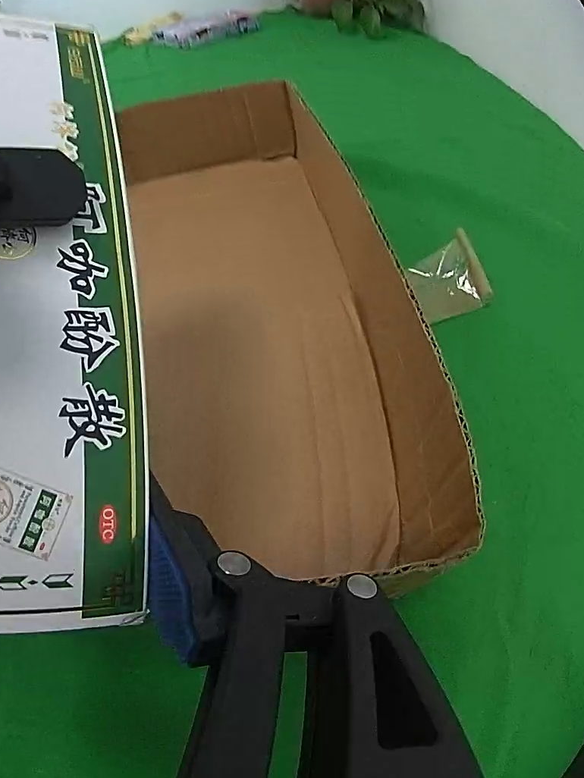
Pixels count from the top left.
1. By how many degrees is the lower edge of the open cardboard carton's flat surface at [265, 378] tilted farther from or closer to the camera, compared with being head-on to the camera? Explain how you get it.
Normal (right, down, forward): x=0.02, y=-0.56, z=-0.83
Result: closer by 35 degrees
